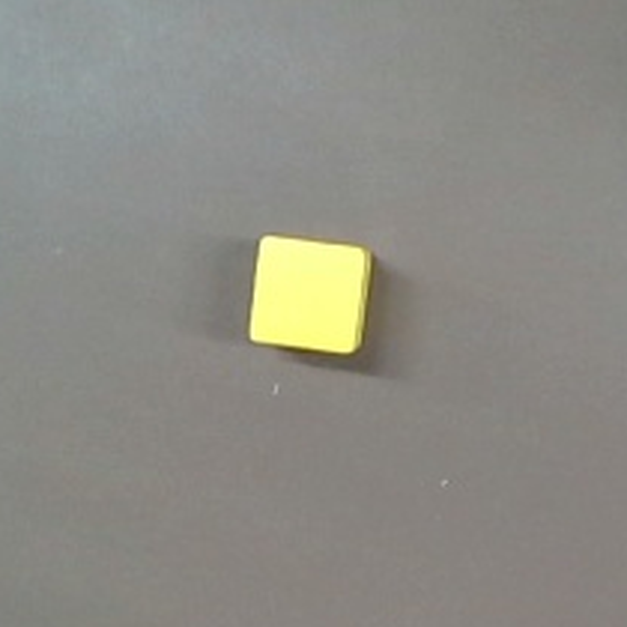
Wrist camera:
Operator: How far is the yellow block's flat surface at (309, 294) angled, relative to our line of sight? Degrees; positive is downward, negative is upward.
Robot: -2
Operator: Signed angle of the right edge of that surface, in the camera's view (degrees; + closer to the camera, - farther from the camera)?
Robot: 5
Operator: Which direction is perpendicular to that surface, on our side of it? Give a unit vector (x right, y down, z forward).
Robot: [-0.07, -0.01, -1.00]
